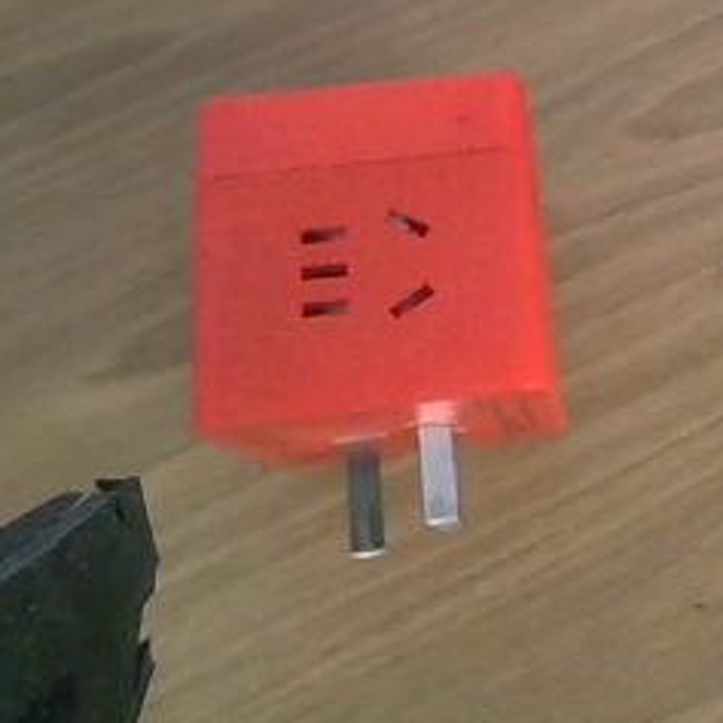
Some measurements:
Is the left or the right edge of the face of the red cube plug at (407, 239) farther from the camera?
Left
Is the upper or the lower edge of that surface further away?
Upper
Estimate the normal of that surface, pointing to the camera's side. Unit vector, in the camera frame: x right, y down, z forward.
(-0.20, -0.17, -0.96)
